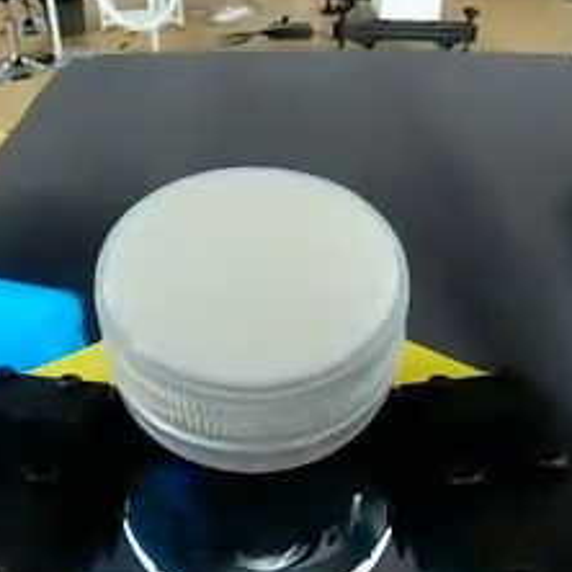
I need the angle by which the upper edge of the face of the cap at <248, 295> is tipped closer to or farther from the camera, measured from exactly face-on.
30 degrees farther
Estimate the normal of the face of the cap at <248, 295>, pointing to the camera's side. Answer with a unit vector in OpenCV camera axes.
[0.03, -0.51, -0.86]
